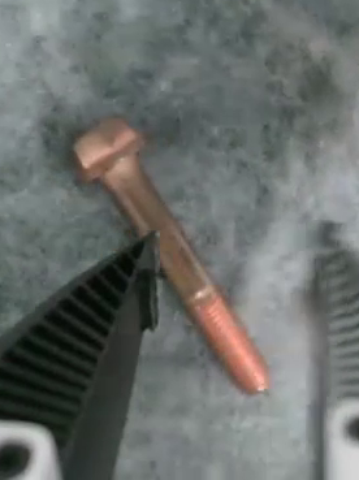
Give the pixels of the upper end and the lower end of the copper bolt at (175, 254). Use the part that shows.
(93, 127) and (263, 391)
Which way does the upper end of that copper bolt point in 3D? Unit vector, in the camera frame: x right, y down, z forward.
x=-0.54, y=-0.82, z=-0.19
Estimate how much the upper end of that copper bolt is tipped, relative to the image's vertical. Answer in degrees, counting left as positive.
33
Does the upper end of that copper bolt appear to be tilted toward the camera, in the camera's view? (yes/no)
yes
